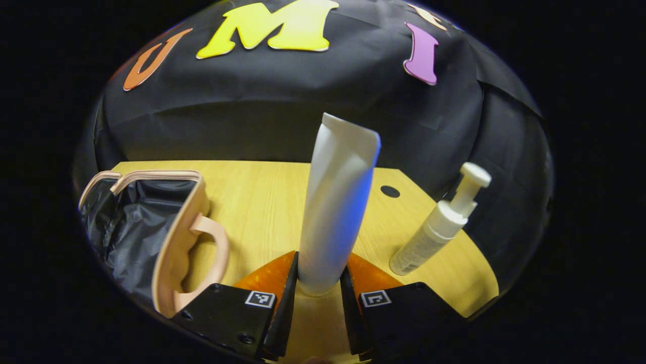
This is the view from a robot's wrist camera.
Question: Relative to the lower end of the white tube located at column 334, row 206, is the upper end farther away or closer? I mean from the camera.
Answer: Closer.

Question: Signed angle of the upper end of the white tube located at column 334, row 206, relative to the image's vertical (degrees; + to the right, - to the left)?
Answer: 12

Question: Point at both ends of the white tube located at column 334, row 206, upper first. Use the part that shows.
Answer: column 351, row 116 and column 313, row 295

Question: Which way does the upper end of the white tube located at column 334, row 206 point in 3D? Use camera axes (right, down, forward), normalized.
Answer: x=0.13, y=-0.94, z=-0.32

